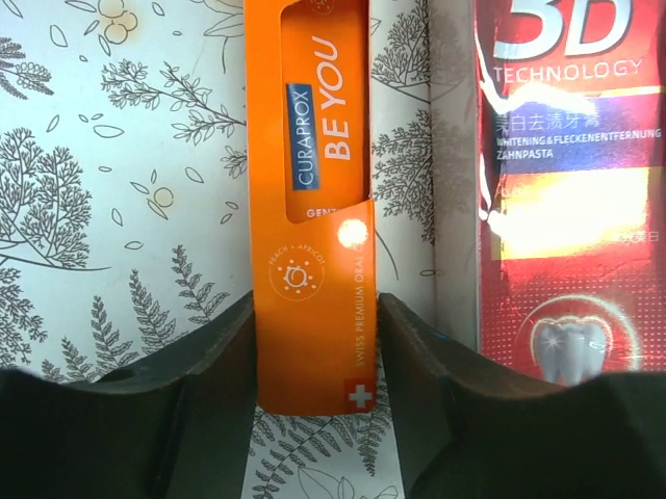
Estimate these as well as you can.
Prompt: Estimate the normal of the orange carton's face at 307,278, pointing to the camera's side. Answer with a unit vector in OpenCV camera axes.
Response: (0.07, 0.06, -1.00)

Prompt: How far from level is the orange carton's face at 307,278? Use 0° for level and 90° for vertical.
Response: 4 degrees

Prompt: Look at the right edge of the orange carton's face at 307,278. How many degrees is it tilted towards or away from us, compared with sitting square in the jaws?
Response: away by 3 degrees

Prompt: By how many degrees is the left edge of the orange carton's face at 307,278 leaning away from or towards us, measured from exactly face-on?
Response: towards by 1 degree

